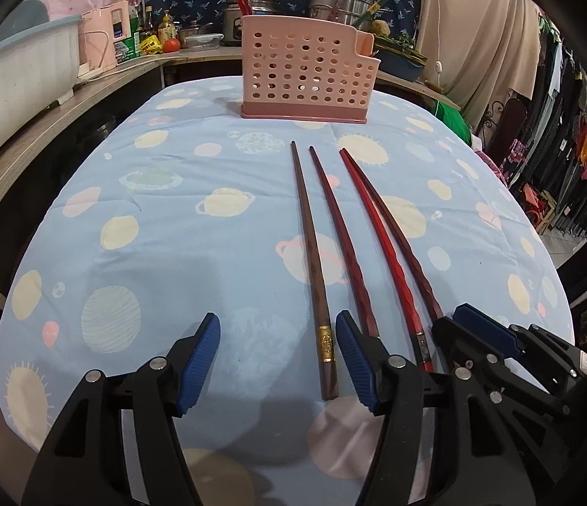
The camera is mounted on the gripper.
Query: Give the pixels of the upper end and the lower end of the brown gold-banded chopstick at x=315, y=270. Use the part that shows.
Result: x=292, y=141 and x=330, y=400
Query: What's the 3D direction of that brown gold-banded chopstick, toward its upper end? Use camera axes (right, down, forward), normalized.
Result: x=-0.08, y=-0.81, z=0.58
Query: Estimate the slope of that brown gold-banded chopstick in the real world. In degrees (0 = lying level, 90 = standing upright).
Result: 0 degrees
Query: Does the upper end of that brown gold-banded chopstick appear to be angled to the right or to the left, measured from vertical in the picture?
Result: to the left
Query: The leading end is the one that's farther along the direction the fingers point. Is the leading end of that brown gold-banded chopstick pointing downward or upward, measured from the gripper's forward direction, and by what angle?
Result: 39 degrees upward
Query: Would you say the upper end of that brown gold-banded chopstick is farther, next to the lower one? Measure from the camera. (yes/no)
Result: yes
